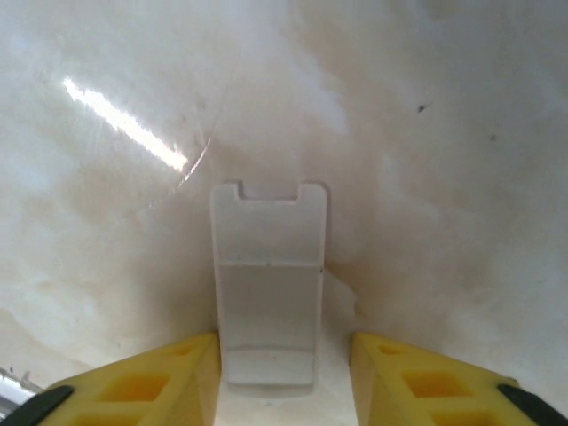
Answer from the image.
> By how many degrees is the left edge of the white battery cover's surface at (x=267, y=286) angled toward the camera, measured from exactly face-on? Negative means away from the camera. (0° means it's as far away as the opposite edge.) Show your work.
Normal (right, down, forward): [-0.02, 0.38, -0.92]
Result: -4
